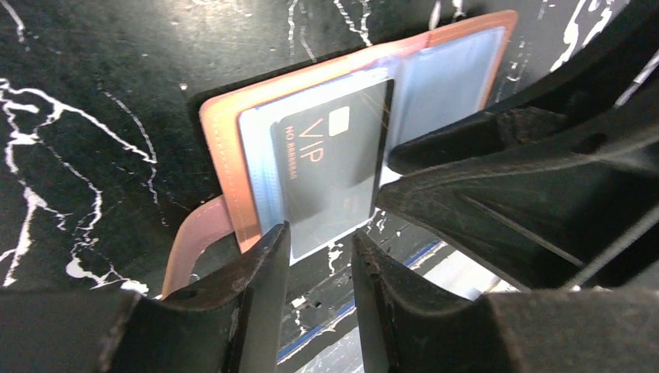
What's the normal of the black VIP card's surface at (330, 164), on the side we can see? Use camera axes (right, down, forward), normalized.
(0.56, 0.57, -0.60)
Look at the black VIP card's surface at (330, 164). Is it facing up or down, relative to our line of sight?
Down.
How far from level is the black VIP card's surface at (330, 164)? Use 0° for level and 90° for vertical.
2 degrees.
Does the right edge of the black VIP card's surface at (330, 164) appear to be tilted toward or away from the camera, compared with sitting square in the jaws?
Away from the camera.
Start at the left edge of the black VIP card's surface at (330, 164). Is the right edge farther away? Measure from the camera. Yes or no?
Yes.
